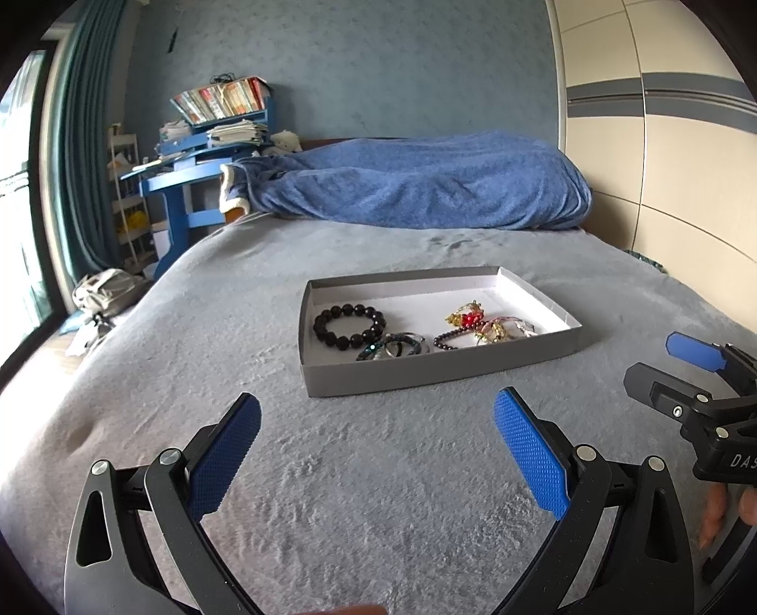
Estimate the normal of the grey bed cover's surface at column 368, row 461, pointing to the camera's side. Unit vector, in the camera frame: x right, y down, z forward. [0.00, -0.88, -0.47]
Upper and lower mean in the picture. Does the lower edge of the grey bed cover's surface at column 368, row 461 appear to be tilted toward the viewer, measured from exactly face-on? yes
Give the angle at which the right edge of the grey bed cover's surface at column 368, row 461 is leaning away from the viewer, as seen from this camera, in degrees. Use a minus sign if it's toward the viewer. -2
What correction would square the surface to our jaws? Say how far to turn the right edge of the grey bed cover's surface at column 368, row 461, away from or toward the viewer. turn it 1 degree away from the viewer
